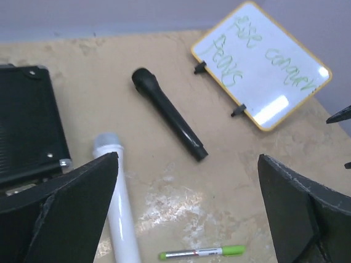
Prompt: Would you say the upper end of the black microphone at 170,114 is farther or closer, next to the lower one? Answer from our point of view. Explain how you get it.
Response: Ends: upper 136,70; lower 203,158
Axis, lower to upper (right, down, forward): x=-0.59, y=-0.78, z=0.23
Result: farther

